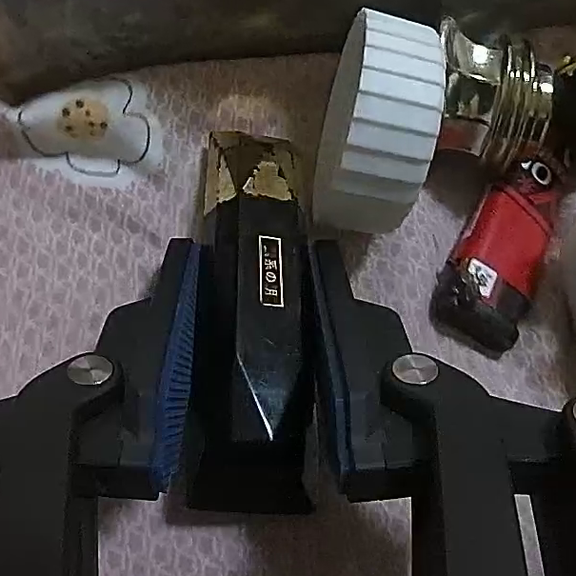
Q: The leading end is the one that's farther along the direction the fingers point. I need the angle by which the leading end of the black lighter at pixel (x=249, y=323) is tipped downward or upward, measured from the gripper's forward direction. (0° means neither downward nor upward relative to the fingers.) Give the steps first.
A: Ends: upper (x=251, y=132); lower (x=248, y=513)
Axis, lower to upper (right, down, forward): [-0.03, -0.91, 0.41]
Fingers: [-0.05, -0.55, 0.84]
Result: Up by 33 degrees
